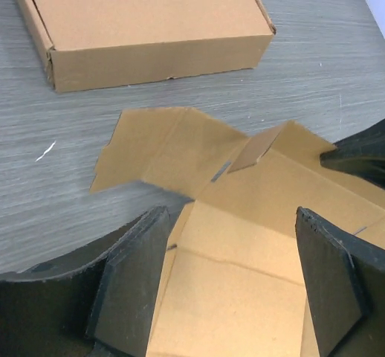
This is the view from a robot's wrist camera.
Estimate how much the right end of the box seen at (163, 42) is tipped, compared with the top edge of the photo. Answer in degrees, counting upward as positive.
5
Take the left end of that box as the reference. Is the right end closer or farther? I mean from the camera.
Farther.
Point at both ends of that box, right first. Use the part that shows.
(275, 32) and (37, 54)
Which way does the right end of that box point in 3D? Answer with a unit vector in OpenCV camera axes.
(0.86, -0.33, 0.39)
